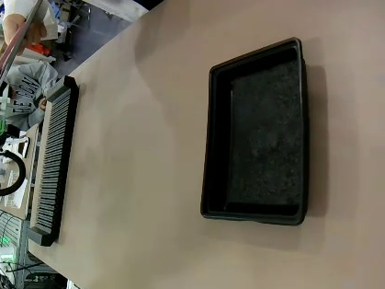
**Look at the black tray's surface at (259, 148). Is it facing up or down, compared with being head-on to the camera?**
up

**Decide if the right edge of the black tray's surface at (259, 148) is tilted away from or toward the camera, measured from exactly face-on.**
toward

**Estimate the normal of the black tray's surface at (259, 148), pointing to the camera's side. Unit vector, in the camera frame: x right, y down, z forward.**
x=-0.74, y=-0.23, z=-0.63

